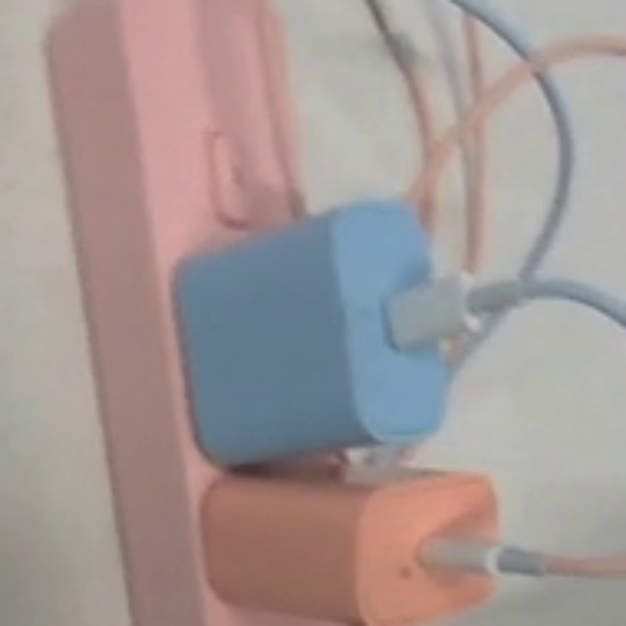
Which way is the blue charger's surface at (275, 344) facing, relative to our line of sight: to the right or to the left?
to the left
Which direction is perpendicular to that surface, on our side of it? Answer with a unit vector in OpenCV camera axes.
x=-0.67, y=0.02, z=-0.74
